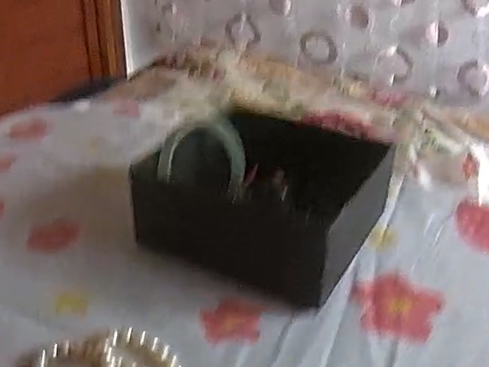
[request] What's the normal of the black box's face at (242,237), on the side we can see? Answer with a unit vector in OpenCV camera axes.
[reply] [-0.48, 0.42, -0.77]
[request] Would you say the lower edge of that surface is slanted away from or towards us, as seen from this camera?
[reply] Away
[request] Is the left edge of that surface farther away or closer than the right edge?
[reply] Farther away
